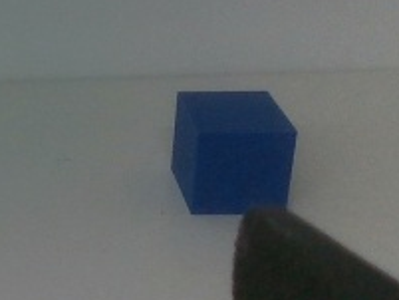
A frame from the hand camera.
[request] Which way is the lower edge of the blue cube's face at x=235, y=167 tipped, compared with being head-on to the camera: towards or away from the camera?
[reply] away
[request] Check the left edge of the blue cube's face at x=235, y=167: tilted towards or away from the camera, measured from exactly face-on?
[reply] towards
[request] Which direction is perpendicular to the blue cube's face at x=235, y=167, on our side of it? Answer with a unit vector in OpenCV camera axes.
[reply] x=0.23, y=0.49, z=-0.84
